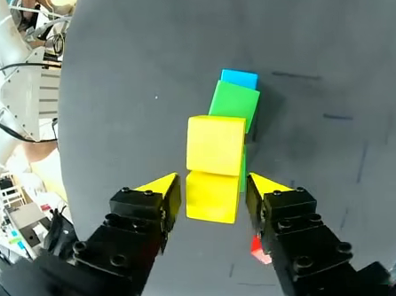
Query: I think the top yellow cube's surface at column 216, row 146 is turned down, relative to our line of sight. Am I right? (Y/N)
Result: Y
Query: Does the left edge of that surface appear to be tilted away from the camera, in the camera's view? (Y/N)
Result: Y
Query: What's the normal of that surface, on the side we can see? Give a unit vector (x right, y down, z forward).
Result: (-0.29, 0.22, -0.93)
